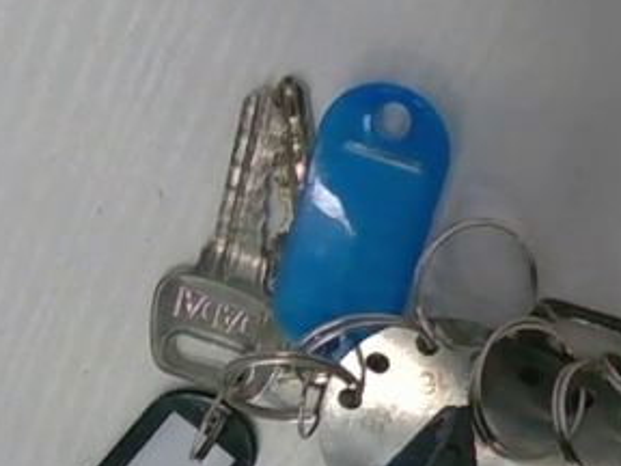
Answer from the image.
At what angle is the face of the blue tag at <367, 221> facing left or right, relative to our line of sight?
Left by 7°.
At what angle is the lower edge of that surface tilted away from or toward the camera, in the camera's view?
Away from the camera by 9°.
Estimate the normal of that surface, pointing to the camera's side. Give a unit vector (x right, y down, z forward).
(-0.17, 0.17, -0.97)
